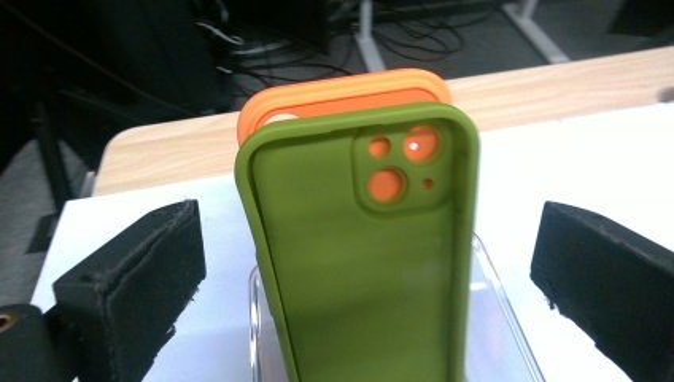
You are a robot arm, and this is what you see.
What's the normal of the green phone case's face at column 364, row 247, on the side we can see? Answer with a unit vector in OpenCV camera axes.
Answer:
[0.13, 0.36, -0.92]
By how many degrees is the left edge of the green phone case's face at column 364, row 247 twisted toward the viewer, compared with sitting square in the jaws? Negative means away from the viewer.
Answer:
8
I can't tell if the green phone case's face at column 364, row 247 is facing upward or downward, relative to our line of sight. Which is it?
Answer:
downward
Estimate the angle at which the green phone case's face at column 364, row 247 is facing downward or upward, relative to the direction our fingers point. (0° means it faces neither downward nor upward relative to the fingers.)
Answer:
downward by 3°
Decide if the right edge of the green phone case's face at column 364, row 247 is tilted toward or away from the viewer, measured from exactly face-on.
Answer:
away from the viewer
